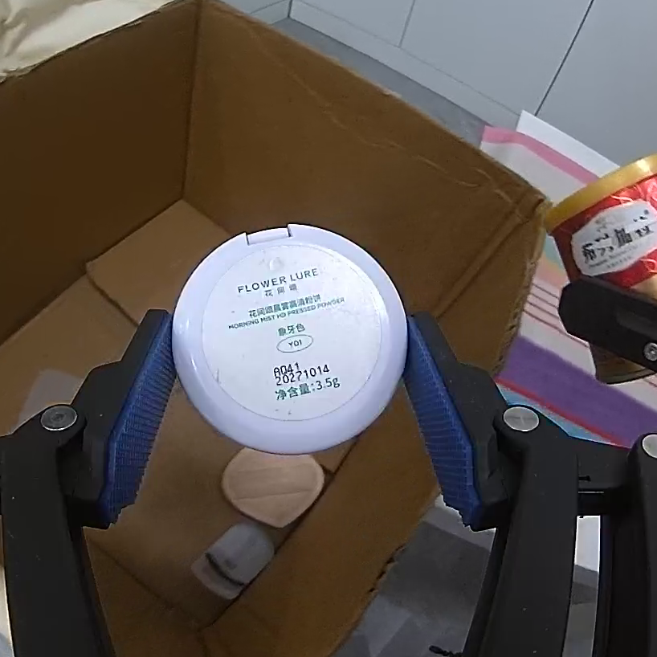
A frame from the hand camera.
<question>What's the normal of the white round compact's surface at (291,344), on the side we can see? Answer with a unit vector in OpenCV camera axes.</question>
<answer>(0.09, -0.17, -0.98)</answer>
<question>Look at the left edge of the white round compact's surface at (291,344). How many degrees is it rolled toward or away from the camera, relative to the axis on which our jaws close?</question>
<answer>0 deg.</answer>
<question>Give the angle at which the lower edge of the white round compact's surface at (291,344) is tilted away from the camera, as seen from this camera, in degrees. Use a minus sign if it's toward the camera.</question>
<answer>-8</answer>
